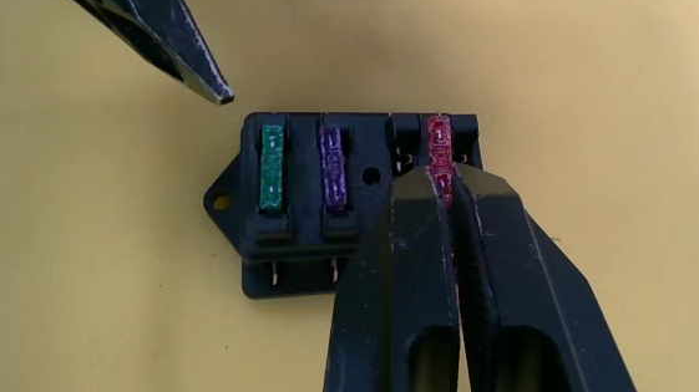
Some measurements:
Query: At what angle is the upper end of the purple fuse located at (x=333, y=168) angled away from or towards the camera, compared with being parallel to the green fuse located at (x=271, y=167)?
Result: 3° towards the camera
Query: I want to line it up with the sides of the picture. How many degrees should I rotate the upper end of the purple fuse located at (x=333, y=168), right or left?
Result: turn it 5° right
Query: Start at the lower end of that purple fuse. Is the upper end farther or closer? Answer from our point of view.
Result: farther
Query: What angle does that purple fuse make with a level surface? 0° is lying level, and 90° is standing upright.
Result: 2°
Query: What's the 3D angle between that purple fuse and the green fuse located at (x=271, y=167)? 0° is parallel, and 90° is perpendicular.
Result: 5°
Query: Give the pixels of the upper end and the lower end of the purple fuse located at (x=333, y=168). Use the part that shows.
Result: (x=330, y=125) and (x=337, y=211)
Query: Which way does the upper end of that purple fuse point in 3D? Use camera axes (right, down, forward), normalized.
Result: x=-0.10, y=-0.97, z=0.24
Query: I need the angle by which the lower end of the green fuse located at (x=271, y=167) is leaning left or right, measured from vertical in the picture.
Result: 2° left
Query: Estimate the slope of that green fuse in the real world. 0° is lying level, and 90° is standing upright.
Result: 4°
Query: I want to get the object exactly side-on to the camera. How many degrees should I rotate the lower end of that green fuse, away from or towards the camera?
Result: turn it 20° away from the camera
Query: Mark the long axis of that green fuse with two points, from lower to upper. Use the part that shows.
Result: (x=270, y=209) and (x=273, y=126)
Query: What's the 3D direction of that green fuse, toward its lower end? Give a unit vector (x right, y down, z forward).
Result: x=0.03, y=0.96, z=-0.29
